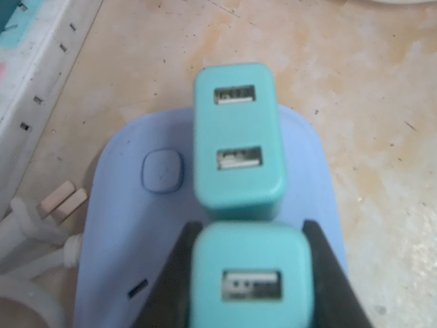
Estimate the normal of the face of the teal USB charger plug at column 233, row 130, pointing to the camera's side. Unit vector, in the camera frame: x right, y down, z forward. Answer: (-0.06, -0.23, -0.97)
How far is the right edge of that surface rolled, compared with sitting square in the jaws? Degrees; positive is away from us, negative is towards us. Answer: 1
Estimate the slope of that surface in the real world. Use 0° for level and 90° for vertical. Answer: 1 degree.
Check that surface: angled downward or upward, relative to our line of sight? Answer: Up.
